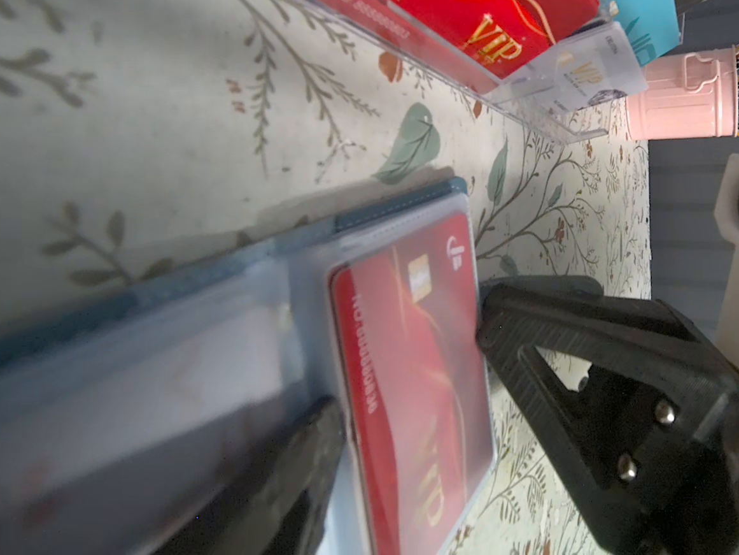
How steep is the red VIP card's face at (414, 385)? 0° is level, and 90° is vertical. 2 degrees
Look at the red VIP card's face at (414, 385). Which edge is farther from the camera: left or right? the right edge
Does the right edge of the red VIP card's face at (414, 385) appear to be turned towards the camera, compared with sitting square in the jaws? no
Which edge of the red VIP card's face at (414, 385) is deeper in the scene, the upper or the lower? the lower edge
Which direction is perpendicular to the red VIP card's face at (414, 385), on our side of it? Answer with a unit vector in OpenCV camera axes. x=0.70, y=0.08, z=-0.70
